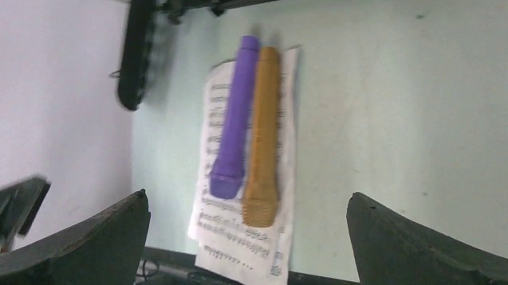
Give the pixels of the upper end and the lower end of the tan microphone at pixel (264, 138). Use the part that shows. (268, 47) and (260, 227)
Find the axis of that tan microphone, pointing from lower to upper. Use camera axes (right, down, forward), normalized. (0.05, -0.99, 0.16)
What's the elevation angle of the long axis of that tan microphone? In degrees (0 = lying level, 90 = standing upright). 3 deg
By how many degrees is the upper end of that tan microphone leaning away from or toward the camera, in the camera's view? 11 deg away
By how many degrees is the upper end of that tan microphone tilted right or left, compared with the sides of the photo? 3 deg right
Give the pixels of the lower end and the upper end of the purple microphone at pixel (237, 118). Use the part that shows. (224, 198) and (250, 35)
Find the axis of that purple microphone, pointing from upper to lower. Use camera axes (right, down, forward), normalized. (-0.15, 0.99, -0.04)
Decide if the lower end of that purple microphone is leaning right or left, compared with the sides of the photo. left
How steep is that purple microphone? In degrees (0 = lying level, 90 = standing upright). 3 deg
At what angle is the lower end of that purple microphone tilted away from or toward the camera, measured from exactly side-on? 6 deg toward
